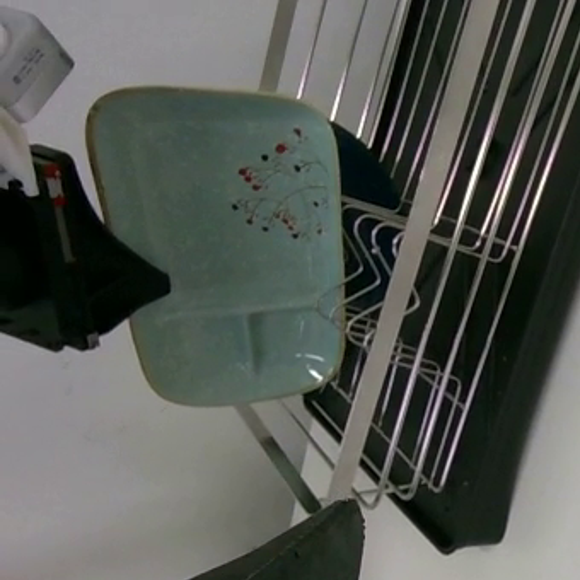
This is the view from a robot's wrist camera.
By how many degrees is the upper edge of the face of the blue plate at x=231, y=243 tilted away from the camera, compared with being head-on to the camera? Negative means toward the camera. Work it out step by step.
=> Normal (right, down, forward): x=0.18, y=0.26, z=-0.95
Result: -12
